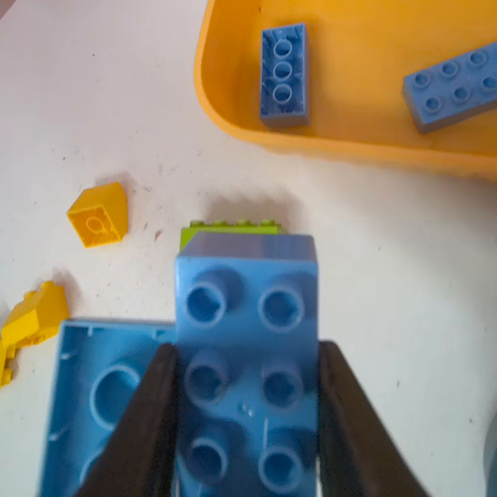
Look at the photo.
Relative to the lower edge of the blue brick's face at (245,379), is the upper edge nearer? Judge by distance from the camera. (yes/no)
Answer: yes
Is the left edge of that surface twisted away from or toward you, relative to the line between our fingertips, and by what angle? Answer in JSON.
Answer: {"direction": "away", "degrees": 6}
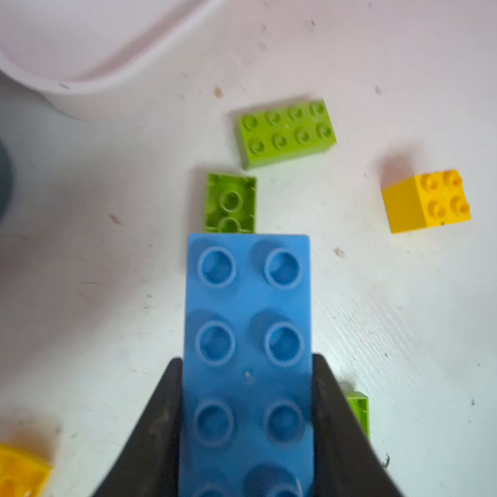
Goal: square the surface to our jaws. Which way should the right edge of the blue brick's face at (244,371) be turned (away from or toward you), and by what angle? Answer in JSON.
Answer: {"turn": "none", "degrees": 0}
